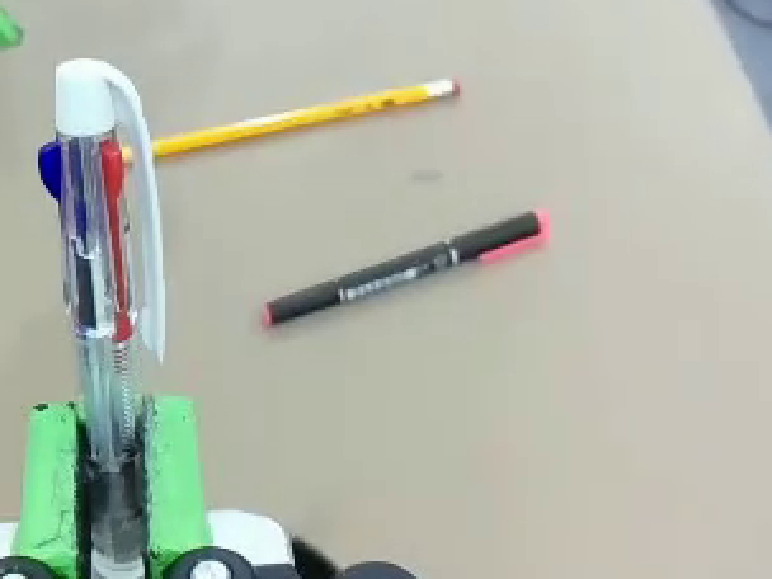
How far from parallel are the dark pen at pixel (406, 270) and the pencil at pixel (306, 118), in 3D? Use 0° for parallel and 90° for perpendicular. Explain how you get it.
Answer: Ends: left (263, 315); right (549, 223)
Axis, right to left (right, down, forward): (-0.93, 0.29, -0.23)
Other ends: right (459, 88); left (154, 150)
Other axis, left to right: (0.96, -0.20, 0.17)
Result: 6 degrees
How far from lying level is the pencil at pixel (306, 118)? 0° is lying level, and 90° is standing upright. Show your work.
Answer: Ends: left (154, 150); right (459, 88)
Axis, right to left (right, down, forward): (-0.96, 0.20, -0.17)
Up: (0.04, -0.52, -0.85)
Result: 0 degrees
